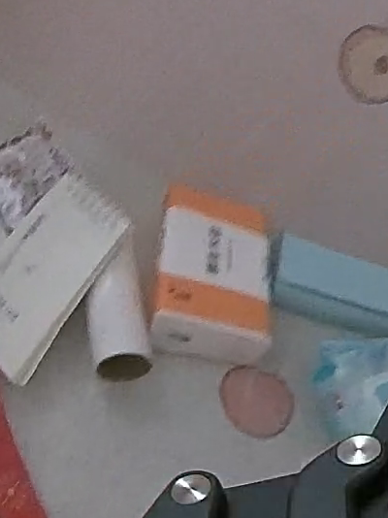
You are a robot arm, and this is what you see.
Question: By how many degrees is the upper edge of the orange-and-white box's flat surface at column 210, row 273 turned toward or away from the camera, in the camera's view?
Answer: 32 deg away

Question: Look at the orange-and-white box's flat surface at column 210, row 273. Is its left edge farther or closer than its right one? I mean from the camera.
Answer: closer

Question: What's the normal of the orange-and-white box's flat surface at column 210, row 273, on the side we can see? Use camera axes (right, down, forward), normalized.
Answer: (0.30, -0.52, -0.80)

